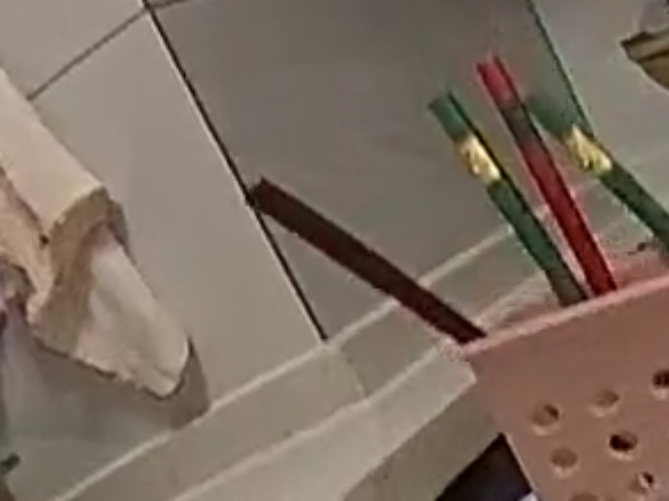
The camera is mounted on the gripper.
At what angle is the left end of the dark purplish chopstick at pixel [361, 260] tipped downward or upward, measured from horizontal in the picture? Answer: 34 degrees up
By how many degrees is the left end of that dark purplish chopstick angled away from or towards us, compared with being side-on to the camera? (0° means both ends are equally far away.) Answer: 4 degrees towards
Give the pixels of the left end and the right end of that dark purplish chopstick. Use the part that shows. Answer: [245, 185] and [476, 339]
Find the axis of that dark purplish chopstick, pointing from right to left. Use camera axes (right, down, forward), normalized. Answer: (-0.80, -0.60, -0.05)
